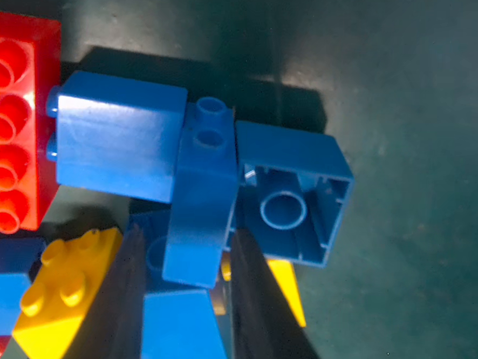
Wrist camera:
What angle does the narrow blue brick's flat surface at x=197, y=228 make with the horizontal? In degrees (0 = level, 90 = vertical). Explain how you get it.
Normal (right, down, forward): [0.06, 0.59, -0.80]
Up: [0.06, 0.63, -0.78]
Result: 3 degrees

